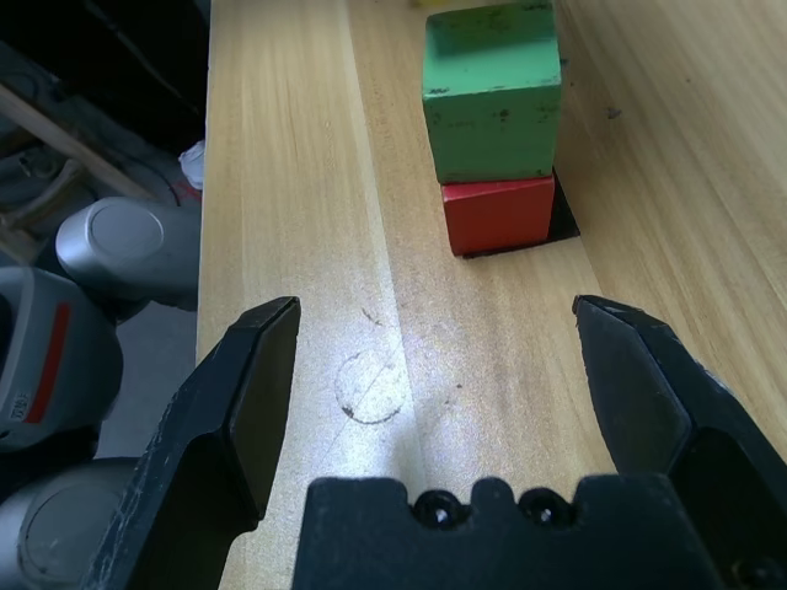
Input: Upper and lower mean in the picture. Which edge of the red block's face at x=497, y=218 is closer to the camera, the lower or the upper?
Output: upper
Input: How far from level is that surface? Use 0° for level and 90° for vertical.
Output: 88 degrees
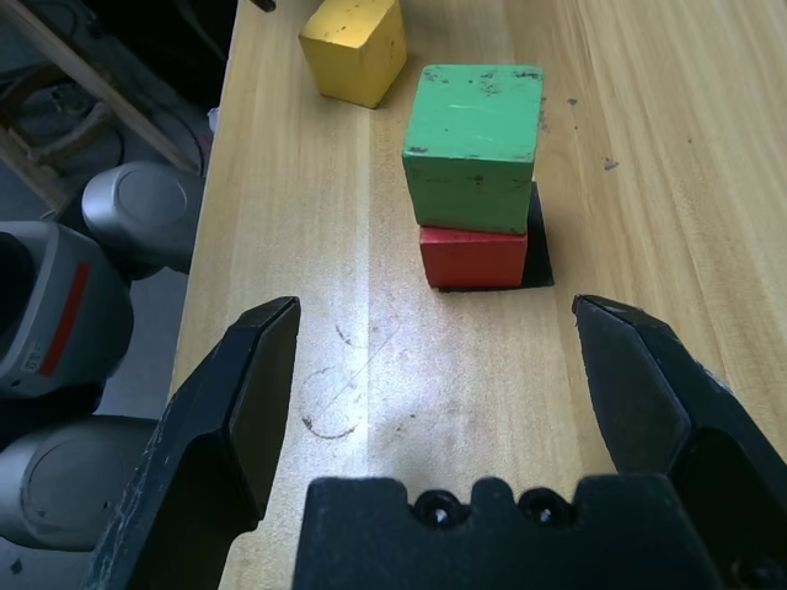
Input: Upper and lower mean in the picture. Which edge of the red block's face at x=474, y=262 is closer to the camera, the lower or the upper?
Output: upper
